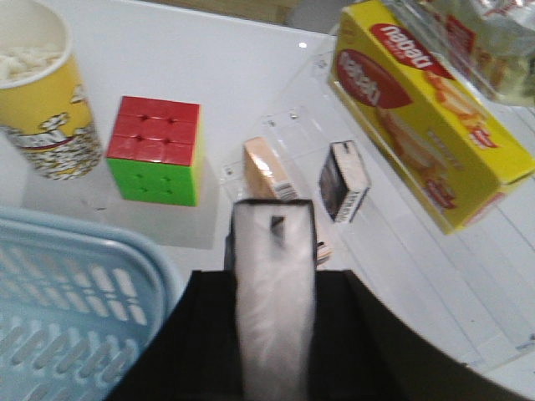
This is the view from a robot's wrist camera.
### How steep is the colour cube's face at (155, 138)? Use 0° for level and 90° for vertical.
1°

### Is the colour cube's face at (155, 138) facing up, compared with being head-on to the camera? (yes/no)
yes

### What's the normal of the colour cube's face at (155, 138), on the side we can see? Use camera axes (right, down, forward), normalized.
x=0.11, y=-0.49, z=-0.87

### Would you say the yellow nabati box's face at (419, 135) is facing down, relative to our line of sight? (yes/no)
yes

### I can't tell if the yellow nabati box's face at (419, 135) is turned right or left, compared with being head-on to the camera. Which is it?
left

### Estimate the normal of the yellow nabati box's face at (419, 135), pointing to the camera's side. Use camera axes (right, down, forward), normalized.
x=-0.88, y=0.37, z=-0.30

